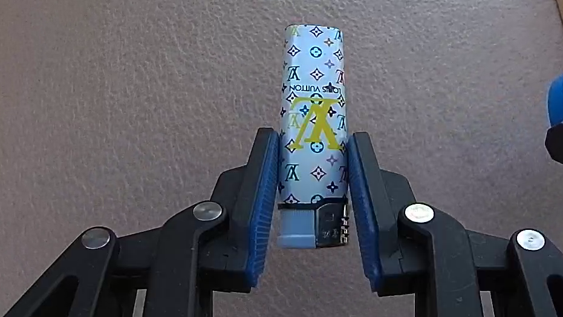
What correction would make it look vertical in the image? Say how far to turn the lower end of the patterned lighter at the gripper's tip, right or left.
Turn it right by 1 degree
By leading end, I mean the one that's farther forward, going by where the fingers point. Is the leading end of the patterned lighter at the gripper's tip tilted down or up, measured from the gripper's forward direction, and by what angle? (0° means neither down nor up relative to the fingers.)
Up by 44 degrees
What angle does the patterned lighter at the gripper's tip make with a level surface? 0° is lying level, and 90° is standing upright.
2 degrees
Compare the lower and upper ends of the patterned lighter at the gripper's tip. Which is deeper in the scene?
The upper end
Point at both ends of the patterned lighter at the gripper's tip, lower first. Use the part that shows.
(311, 248) and (313, 24)
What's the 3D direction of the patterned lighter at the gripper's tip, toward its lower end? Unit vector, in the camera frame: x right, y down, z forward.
x=-0.04, y=0.97, z=-0.22
